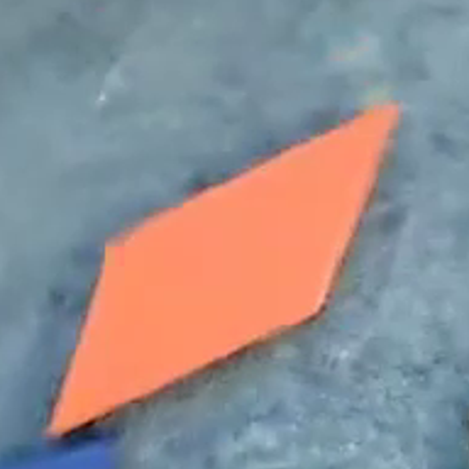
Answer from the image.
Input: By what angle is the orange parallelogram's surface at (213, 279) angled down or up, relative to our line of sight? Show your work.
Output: Normal (right, down, forward): x=0.00, y=-0.11, z=-0.99
Result: 4° up
